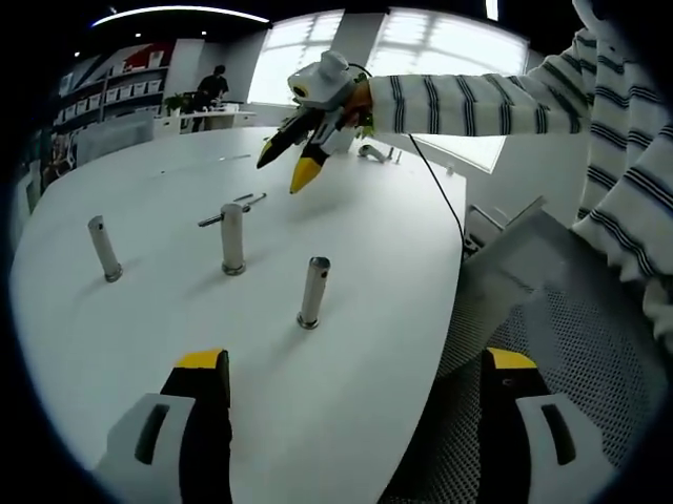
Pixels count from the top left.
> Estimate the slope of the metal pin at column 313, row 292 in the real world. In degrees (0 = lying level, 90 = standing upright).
90 deg
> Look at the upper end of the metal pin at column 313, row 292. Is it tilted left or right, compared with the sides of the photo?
Right
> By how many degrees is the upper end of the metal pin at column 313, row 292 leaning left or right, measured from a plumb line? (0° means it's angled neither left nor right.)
0 deg
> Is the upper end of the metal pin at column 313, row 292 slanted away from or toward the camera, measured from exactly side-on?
Toward
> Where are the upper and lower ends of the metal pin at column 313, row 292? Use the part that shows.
column 322, row 257 and column 306, row 328
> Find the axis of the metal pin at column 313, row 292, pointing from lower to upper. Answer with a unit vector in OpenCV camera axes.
(0.23, -0.79, -0.57)
